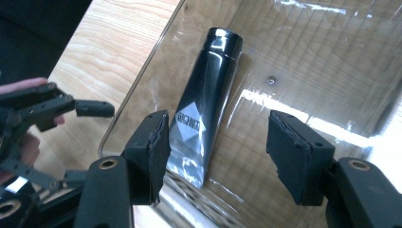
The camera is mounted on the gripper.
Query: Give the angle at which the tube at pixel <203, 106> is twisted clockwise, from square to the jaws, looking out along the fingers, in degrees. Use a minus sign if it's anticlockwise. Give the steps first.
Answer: Ends: upper <226, 29>; lower <179, 181>
Axis, lower to upper (right, down, forward): [0.29, -0.95, -0.11]
Fingers: [-0.01, -0.31, 0.95]
Result: 17
